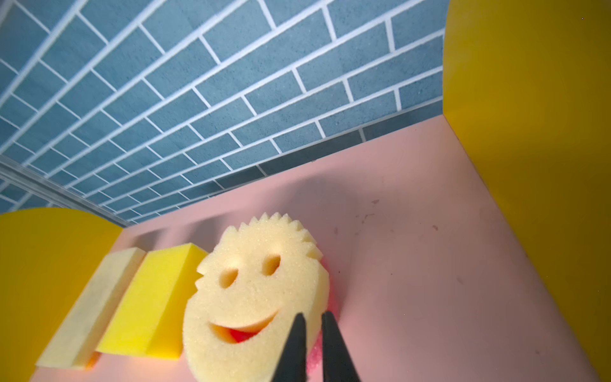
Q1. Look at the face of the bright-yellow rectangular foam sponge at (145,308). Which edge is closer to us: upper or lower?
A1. Lower

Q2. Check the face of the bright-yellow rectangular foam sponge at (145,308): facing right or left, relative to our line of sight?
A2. Left

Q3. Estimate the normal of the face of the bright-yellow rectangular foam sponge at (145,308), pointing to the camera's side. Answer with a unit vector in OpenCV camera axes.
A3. (-0.43, -0.60, -0.68)

